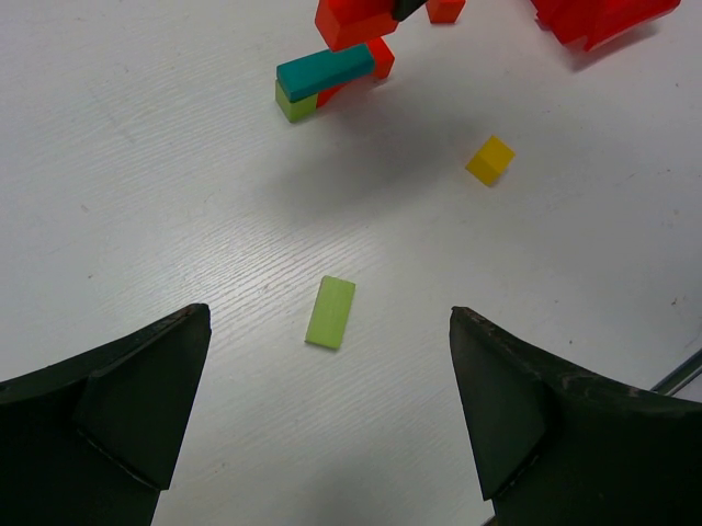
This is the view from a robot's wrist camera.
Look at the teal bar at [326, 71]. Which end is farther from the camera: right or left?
right

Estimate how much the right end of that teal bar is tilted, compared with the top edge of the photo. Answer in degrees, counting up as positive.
15

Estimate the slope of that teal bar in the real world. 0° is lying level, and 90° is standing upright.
0°

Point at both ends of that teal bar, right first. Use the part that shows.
[373, 58] and [279, 84]

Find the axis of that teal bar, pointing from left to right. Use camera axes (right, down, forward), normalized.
(0.91, -0.35, 0.24)

